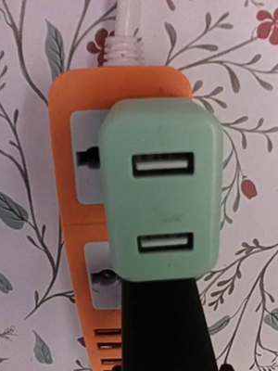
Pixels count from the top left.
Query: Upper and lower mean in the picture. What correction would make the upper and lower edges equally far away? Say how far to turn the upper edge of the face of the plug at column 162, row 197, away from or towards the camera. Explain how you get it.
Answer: Normal (right, down, forward): [0.01, 0.32, -0.95]
Result: turn it away from the camera by 21 deg
